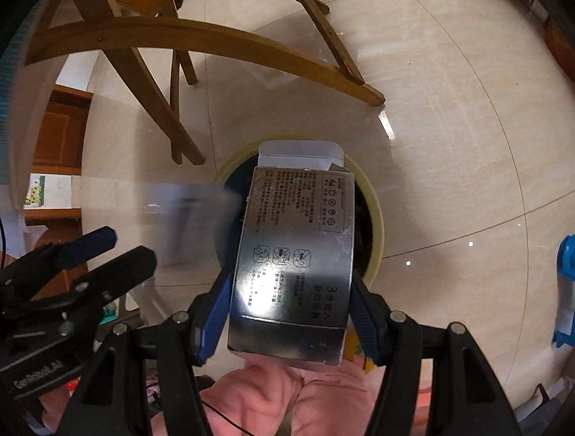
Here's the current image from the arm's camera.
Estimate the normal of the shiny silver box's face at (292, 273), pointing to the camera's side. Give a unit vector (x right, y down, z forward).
(-0.09, -0.35, -0.93)

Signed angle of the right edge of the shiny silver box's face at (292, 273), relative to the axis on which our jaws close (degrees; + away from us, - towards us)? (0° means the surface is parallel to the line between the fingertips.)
-5

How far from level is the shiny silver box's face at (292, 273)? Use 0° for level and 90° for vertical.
28°

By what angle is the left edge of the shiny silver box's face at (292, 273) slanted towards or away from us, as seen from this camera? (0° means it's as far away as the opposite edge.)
4° away from us

